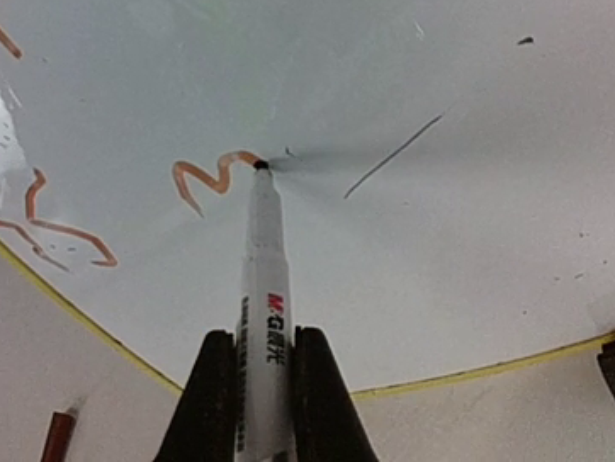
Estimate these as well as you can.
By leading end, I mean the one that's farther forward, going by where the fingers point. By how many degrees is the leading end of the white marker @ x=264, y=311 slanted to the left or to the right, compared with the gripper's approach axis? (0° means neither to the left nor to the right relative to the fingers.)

0 degrees

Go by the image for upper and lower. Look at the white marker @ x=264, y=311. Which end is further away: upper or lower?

upper

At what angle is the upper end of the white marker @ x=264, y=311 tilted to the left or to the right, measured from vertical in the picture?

1 degree right

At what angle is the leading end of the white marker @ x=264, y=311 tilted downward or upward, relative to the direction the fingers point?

7 degrees down

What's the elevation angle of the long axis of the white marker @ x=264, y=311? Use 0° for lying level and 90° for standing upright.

25 degrees

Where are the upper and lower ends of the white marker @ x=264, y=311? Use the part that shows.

x=265, y=162 and x=262, y=461

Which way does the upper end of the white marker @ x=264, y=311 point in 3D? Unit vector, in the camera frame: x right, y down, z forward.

(-0.06, -0.59, 0.81)

